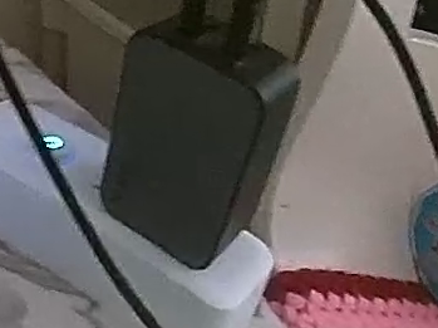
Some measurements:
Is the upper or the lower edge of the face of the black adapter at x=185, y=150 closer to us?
the upper edge

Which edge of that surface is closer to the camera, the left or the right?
the right edge

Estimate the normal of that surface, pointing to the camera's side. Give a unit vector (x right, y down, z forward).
(-0.32, 0.38, -0.87)

